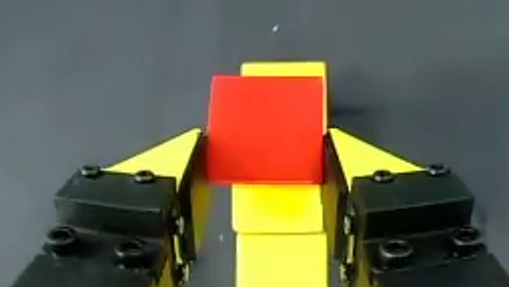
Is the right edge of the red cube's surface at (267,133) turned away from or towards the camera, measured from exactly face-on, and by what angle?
3 deg towards
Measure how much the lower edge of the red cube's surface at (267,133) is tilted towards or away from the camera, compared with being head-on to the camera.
10 deg towards
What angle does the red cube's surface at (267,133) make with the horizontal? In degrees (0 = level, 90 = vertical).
4 deg
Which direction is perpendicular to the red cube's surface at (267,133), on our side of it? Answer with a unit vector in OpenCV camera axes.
x=-0.08, y=-0.14, z=-0.99
